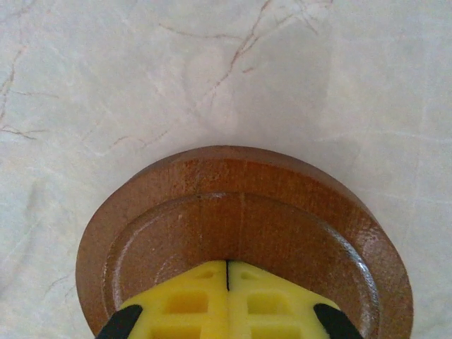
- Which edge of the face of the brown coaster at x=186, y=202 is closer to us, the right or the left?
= Right
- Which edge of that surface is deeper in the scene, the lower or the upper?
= Lower
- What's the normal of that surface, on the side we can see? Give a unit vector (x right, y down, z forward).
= [-0.11, 0.38, -0.92]
